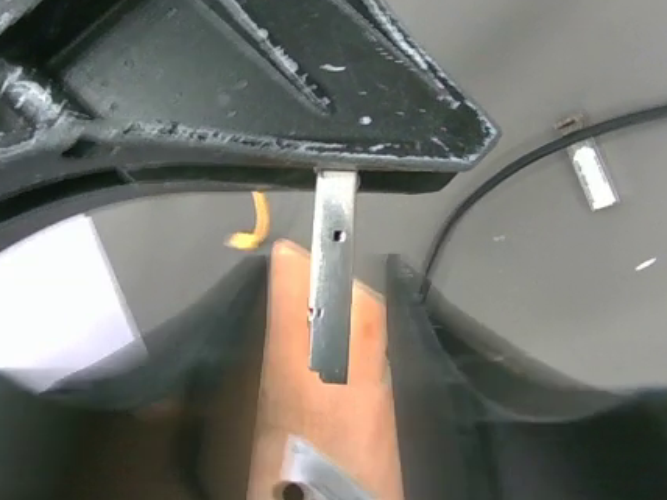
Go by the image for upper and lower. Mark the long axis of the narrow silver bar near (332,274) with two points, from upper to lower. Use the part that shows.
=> (337,171) and (327,382)
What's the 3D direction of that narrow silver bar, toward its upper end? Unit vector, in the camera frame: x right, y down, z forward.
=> [0.05, -1.00, 0.06]
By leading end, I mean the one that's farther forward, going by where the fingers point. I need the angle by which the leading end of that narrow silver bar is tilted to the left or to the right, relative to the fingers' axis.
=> right by 3°
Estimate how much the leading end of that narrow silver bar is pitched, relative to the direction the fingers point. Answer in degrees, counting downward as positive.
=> -32
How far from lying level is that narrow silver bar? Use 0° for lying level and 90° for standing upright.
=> 17°
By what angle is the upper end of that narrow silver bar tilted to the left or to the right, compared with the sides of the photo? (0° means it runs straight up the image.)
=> right by 3°
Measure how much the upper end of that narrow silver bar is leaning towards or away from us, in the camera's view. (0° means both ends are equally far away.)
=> away by 1°
